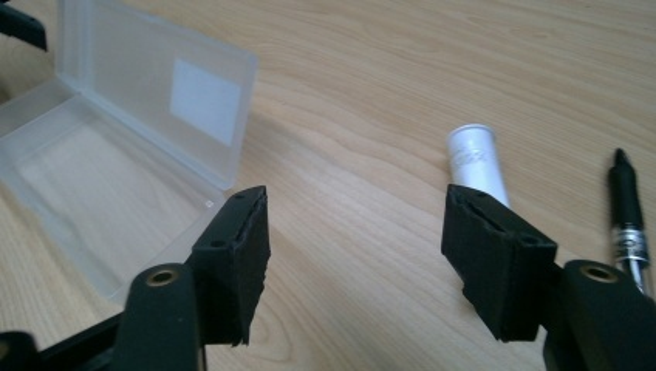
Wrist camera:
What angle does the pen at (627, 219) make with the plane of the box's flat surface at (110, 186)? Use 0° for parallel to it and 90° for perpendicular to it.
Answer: 2 degrees
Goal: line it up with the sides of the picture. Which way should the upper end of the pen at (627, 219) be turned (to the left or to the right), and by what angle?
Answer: turn it to the right by 7 degrees
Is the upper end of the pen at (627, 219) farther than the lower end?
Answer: yes
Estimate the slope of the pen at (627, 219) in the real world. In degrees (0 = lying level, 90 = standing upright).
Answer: 2 degrees
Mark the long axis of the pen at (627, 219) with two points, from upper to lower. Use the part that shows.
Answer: (618, 149) and (636, 294)
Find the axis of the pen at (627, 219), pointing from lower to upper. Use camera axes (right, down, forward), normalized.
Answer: (0.36, -0.78, 0.51)
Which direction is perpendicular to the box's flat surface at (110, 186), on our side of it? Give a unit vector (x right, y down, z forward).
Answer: (-0.09, -0.61, -0.79)
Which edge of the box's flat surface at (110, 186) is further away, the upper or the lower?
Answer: the upper edge
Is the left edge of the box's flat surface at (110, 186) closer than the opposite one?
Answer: no
